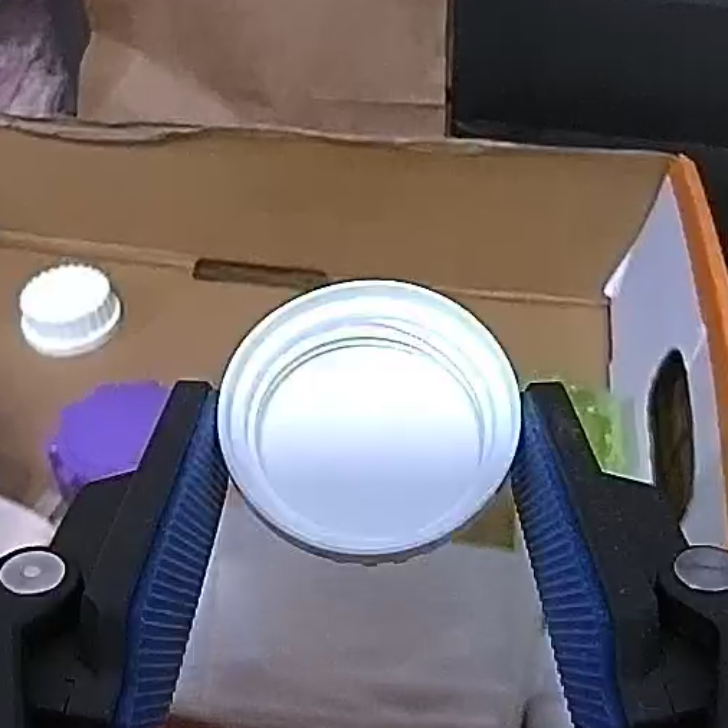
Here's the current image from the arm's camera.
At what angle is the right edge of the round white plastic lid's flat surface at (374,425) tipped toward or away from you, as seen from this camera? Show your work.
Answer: Normal (right, down, forward): x=0.00, y=-0.51, z=-0.86
Result: 0 deg
